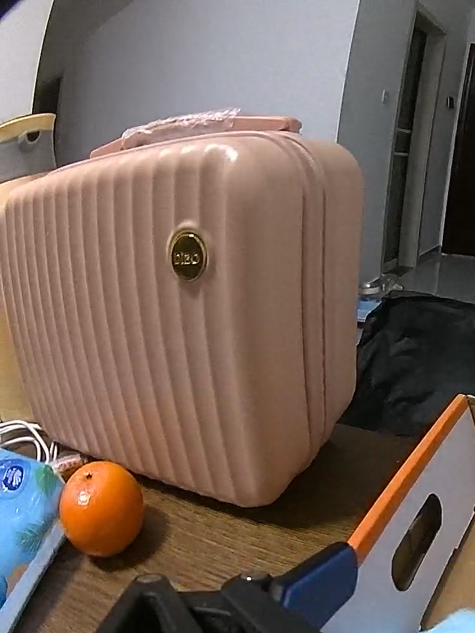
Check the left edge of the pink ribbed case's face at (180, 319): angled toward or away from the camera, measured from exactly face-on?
Away.
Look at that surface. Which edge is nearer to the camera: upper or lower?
Upper.
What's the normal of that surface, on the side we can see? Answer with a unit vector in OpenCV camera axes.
x=-0.56, y=0.31, z=-0.76
